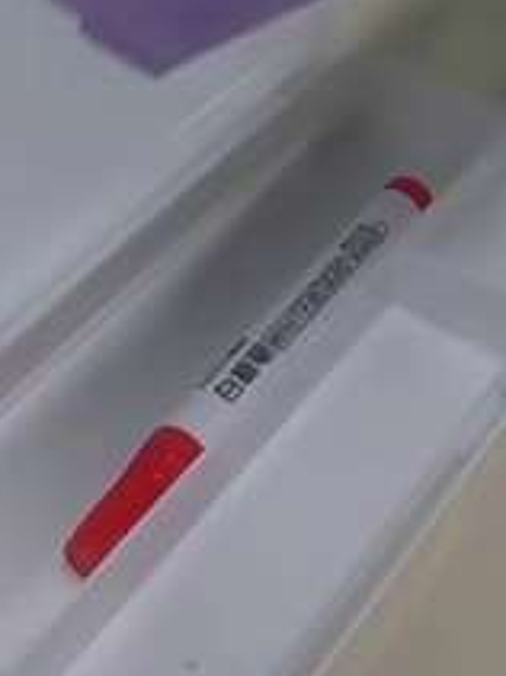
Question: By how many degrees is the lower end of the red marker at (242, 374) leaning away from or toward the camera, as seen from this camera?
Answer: Toward by 42°.

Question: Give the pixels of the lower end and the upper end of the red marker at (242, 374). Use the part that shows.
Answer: (71, 565) and (418, 179)

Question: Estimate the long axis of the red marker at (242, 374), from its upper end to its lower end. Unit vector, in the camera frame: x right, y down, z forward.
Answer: x=-0.51, y=0.55, z=-0.67

